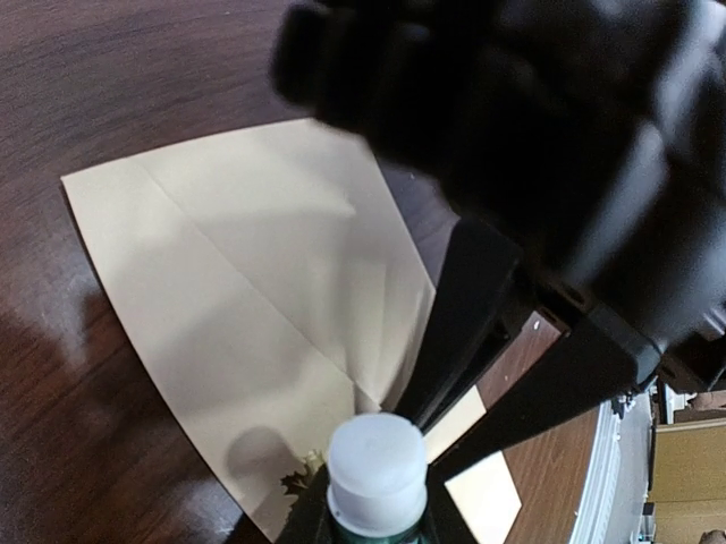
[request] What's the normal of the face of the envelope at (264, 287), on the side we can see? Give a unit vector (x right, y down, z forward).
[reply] [0.68, -0.22, -0.70]
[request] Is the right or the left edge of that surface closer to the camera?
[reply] left
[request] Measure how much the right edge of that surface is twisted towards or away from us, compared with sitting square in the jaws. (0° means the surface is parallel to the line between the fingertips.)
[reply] away by 45 degrees
